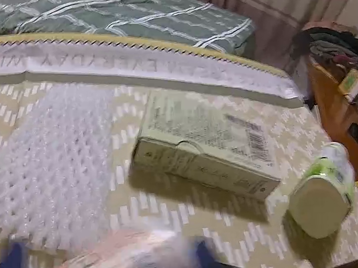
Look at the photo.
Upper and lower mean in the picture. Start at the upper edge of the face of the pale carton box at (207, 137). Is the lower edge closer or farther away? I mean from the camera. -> closer
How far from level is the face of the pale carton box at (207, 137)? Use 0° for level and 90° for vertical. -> 1 deg
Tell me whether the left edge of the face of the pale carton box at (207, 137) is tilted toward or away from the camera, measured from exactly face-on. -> toward the camera
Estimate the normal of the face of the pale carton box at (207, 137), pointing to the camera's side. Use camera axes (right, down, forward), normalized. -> (0.31, -0.73, -0.61)
